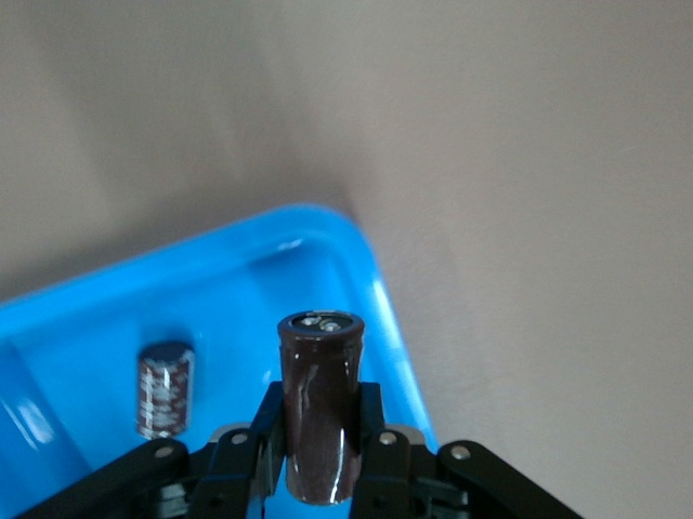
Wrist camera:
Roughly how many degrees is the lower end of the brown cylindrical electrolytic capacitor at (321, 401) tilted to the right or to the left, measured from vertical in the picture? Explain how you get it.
Ends: lower (322, 504); upper (320, 310)
Result: 1 deg right

